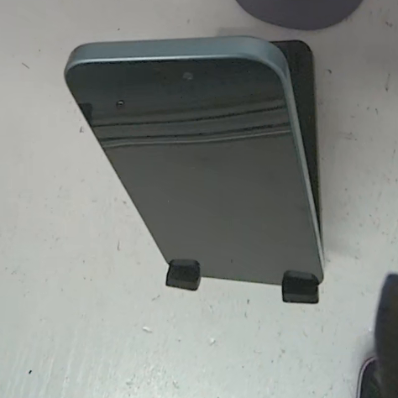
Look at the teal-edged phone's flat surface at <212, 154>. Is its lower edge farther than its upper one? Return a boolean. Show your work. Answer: Normal (right, down, forward): [-0.08, 0.90, -0.42]
Result: True
